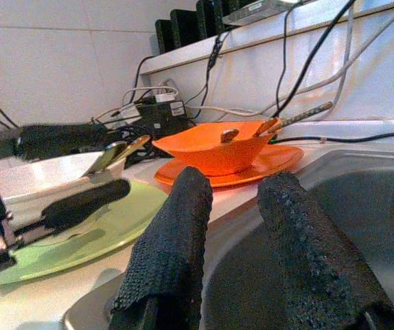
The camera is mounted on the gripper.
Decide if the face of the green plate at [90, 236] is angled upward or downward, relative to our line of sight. up
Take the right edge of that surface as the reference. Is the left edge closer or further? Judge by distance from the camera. further
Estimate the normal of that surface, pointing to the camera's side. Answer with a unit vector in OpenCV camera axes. x=-0.20, y=-0.95, z=-0.24
